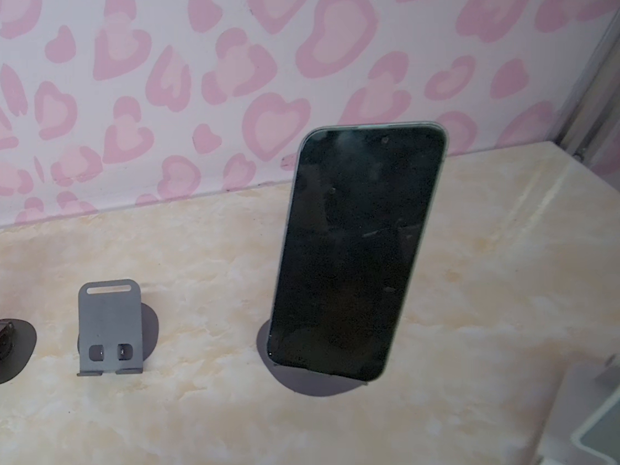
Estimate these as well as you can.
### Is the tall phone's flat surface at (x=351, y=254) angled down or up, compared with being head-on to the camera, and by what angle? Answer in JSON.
{"direction": "down", "degrees": 8}

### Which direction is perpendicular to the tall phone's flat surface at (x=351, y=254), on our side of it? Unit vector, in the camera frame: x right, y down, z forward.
x=0.03, y=0.10, z=-0.99

